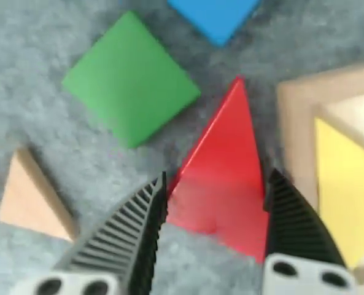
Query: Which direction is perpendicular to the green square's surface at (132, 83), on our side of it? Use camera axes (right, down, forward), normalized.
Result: [-0.03, 0.40, -0.92]
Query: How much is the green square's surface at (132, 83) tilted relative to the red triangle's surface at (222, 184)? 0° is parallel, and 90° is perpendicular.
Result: 3 degrees
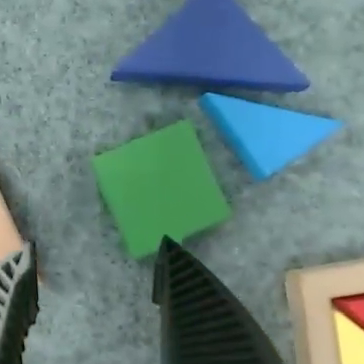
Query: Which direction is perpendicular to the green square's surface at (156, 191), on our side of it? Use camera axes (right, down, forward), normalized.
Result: [0.27, -0.12, -0.95]
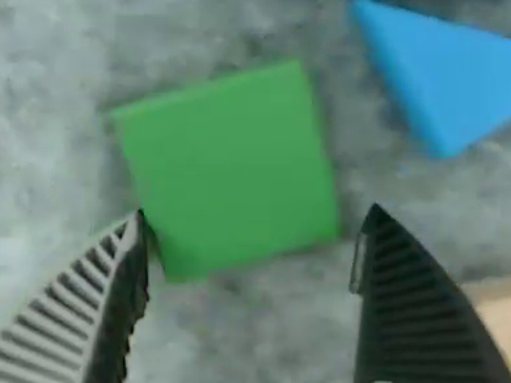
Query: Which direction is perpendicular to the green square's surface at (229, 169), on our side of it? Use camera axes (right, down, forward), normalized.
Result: [0.13, 0.30, -0.94]
